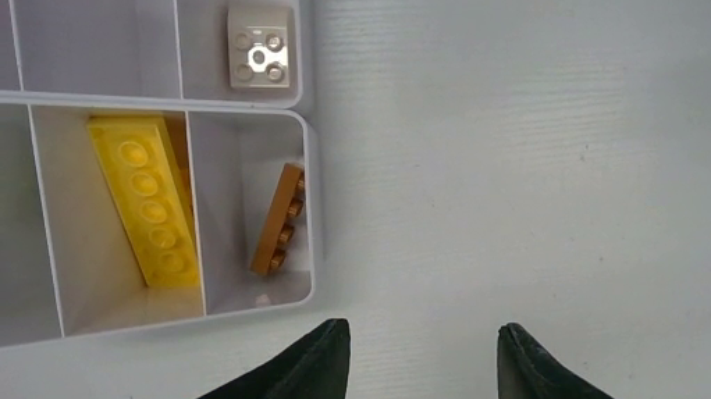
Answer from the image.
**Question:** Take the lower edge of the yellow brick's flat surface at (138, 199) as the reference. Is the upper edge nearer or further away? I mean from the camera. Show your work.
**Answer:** Normal (right, down, forward): [0.07, 0.50, -0.86]
Result: nearer

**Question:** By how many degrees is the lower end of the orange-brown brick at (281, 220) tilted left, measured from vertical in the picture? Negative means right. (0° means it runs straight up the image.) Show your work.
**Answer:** Ends: lower (263, 276); upper (299, 165)
Result: 18

